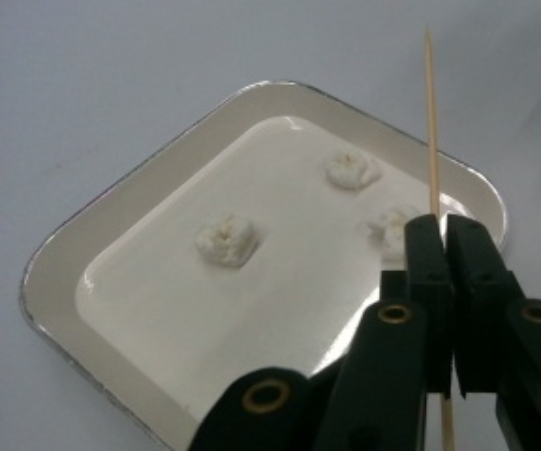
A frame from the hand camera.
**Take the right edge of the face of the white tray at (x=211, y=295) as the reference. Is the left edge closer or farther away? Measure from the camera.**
Farther away.

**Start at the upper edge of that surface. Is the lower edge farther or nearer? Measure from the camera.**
Nearer.

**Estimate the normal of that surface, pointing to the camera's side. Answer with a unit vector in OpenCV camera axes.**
[-0.23, -0.51, -0.83]

